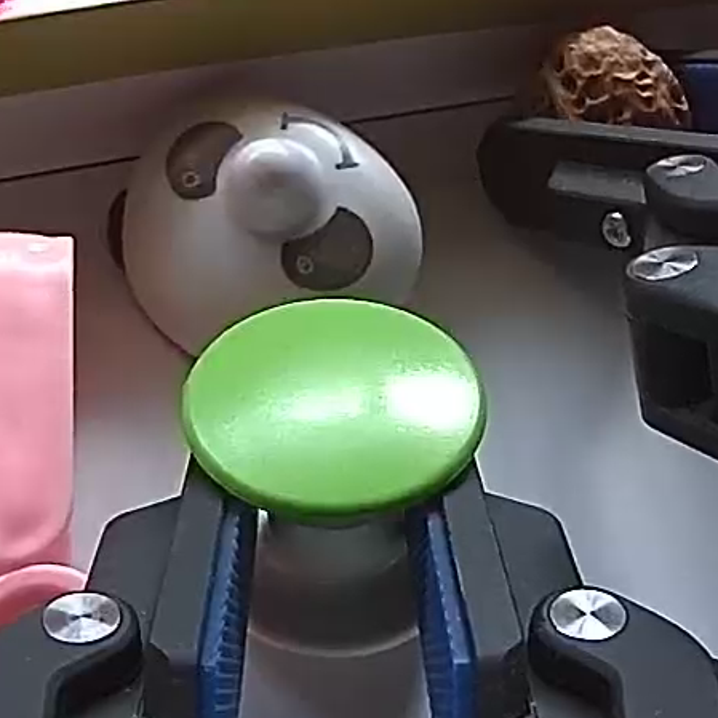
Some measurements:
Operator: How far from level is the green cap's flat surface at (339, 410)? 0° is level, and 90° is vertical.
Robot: 18 degrees
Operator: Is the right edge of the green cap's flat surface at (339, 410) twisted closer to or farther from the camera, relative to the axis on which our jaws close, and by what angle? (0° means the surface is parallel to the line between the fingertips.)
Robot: closer to the camera by 2 degrees
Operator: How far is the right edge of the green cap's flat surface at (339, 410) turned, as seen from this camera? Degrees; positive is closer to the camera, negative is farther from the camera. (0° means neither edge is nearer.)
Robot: 1
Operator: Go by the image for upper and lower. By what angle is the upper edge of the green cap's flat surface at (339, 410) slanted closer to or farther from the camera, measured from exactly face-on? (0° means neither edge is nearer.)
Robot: farther from the camera by 42 degrees
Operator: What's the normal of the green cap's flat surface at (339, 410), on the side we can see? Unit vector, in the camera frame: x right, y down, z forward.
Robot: [0.00, -0.70, -0.71]
